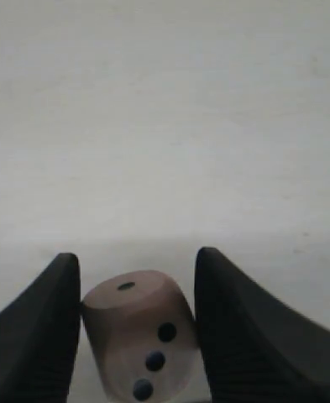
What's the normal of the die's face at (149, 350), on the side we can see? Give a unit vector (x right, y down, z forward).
x=0.43, y=0.02, z=-0.90
